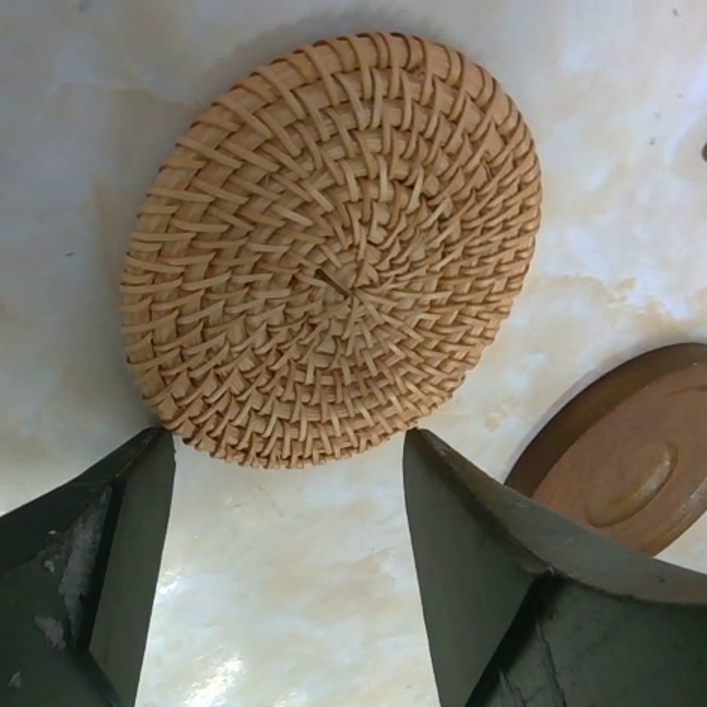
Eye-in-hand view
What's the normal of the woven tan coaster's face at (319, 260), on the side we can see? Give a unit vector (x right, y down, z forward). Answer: (0.41, 0.49, -0.77)
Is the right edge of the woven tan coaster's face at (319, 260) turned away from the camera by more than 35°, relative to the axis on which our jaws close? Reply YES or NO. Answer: NO
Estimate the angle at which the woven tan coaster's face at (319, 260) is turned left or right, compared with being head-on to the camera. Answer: 23° right.
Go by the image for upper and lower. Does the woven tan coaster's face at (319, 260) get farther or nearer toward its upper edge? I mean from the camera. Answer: Nearer.
